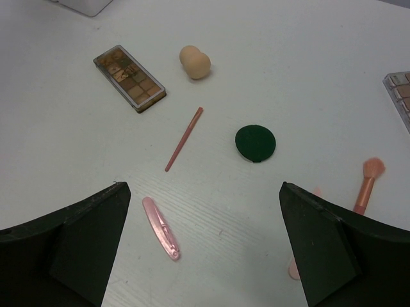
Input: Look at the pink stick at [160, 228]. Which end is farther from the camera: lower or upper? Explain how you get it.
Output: Ends: lower [178, 259]; upper [144, 198]
Axis, upper to lower (right, down, forward): [0.54, 0.76, -0.36]
Result: upper
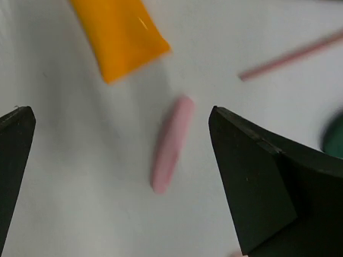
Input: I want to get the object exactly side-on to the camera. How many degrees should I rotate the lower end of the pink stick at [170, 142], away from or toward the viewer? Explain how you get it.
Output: Ends: lower [155, 192]; upper [185, 95]
Axis, upper to lower (right, down, forward): [-0.28, 0.89, 0.37]
Result: turn it 25° toward the viewer
